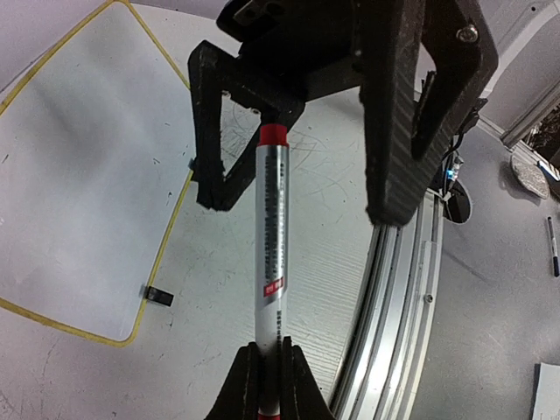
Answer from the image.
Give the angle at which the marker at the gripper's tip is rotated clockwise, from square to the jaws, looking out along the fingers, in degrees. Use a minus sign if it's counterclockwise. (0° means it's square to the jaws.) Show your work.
Ends: upper <275, 124>; lower <268, 419>
Axis, lower to upper (right, down, forward): x=0.02, y=-0.99, z=0.11
Fingers: x=-0.02, y=-0.45, z=0.89
Result: 2
